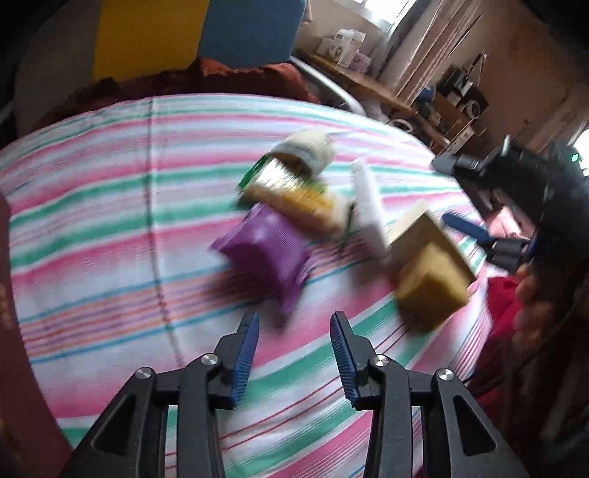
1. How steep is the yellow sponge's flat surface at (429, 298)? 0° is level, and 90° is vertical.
79°
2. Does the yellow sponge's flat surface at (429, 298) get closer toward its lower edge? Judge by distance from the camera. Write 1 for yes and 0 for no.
0
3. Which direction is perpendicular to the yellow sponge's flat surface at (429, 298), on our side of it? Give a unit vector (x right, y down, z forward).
x=-0.41, y=0.48, z=-0.78
